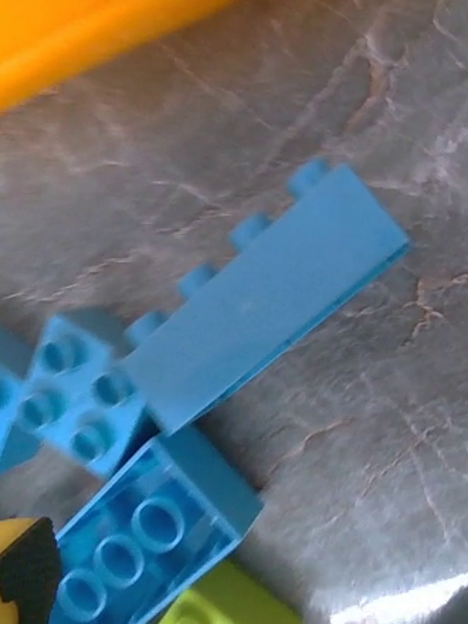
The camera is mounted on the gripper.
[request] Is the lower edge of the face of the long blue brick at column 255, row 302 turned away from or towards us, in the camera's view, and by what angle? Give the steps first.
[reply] Normal (right, down, forward): [-0.37, 0.07, -0.93]
Result: 3° away from us
